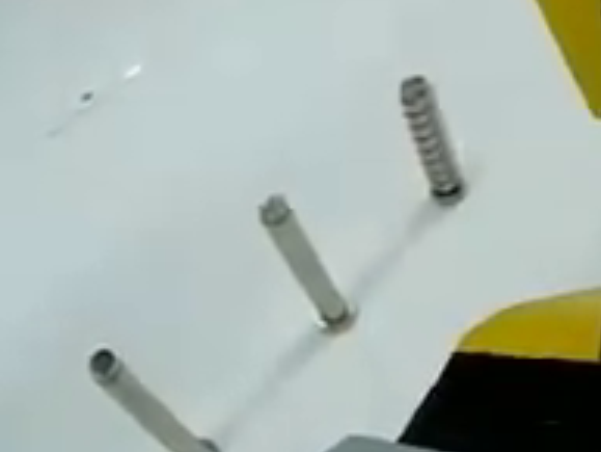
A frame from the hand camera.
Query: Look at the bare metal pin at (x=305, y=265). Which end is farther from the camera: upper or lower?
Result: Lower
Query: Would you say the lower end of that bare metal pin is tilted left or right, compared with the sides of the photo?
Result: Right
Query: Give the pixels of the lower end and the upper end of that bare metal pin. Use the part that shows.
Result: (x=346, y=328) and (x=267, y=200)
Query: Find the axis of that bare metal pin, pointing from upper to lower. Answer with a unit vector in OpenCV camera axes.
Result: x=0.38, y=0.70, z=0.60
